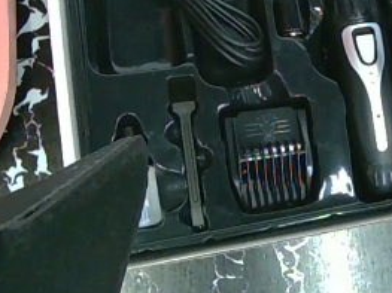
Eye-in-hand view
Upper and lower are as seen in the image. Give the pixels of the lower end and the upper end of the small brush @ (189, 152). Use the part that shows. (199, 230) and (179, 77)
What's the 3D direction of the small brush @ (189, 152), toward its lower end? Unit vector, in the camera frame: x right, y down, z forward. [0.14, 0.99, -0.06]
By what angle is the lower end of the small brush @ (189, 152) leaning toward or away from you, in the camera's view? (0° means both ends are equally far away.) Toward by 3°.
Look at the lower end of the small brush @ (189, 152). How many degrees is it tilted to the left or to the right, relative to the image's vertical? Right by 7°.
